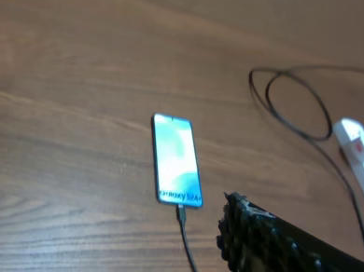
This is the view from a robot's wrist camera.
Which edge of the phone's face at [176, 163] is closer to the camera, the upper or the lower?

lower

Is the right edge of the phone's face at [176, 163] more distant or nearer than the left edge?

more distant

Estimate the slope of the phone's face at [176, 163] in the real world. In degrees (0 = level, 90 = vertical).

1 degree

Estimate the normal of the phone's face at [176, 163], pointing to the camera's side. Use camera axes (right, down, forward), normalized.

x=0.49, y=-0.45, z=-0.74

